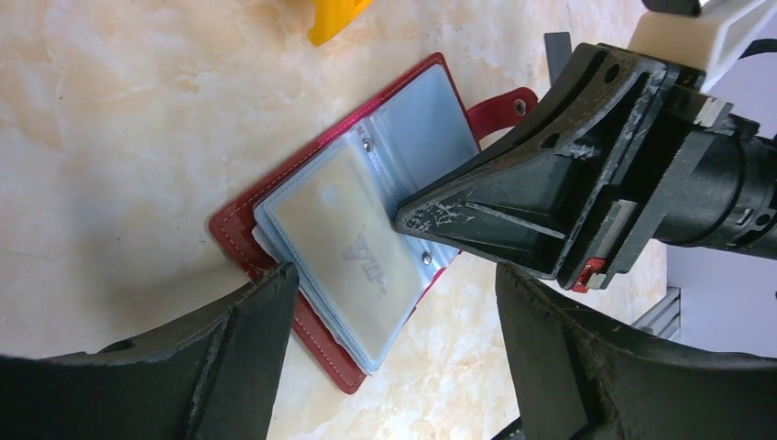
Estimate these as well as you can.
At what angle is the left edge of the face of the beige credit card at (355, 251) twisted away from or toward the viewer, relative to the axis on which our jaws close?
toward the viewer by 45°
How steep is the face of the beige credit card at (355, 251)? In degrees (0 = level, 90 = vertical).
4°
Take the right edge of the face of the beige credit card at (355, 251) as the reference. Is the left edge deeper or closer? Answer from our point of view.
closer
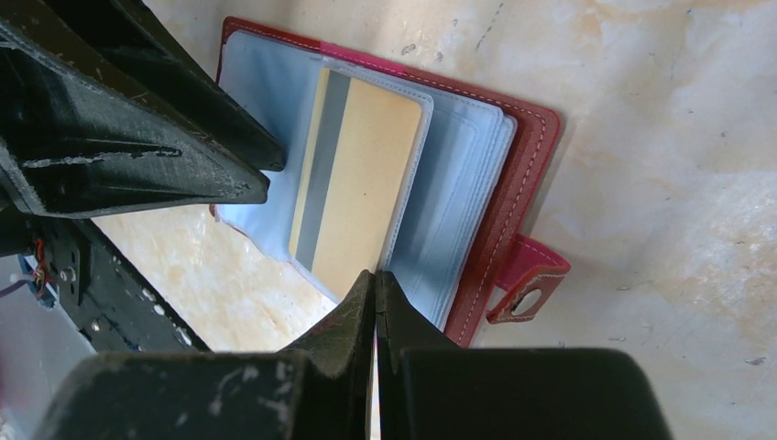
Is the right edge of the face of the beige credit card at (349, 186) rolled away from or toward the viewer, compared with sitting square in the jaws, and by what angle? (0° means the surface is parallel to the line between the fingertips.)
toward the viewer by 40°
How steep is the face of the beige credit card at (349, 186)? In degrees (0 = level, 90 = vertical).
8°
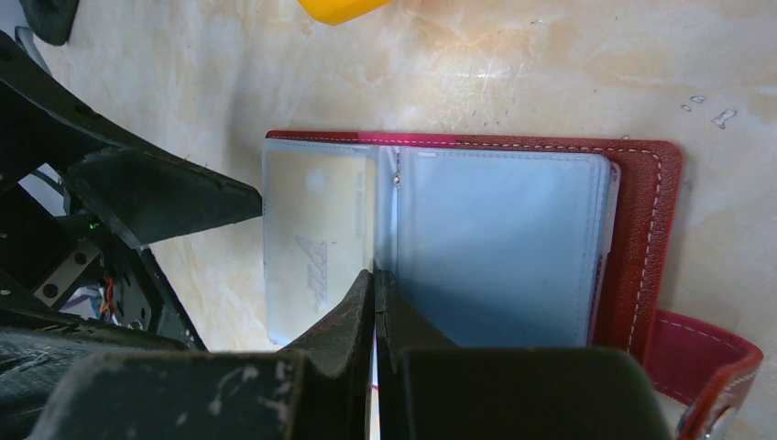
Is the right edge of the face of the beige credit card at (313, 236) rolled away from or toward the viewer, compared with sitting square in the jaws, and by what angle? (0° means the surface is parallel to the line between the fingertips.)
toward the viewer by 34°
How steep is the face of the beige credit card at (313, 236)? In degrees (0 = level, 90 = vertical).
5°
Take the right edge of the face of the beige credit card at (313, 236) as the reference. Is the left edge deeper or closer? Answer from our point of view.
deeper
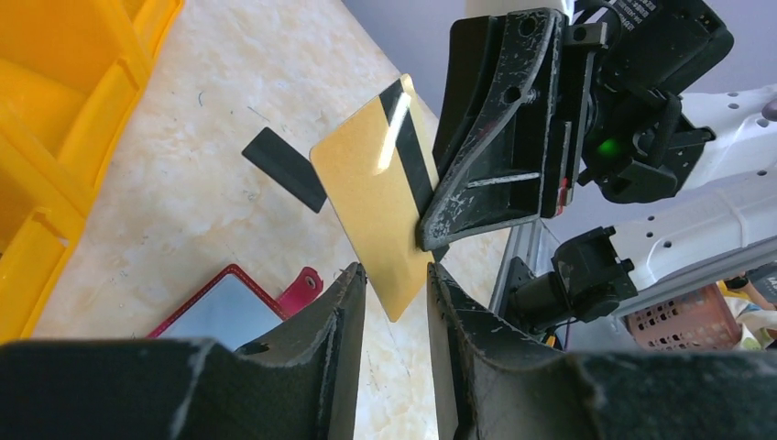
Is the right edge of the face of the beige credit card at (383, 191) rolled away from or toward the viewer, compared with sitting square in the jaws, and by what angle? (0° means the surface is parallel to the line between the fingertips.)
away from the viewer by 49°
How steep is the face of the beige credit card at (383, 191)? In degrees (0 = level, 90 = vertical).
40°
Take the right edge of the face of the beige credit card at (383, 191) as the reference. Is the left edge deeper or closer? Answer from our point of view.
closer
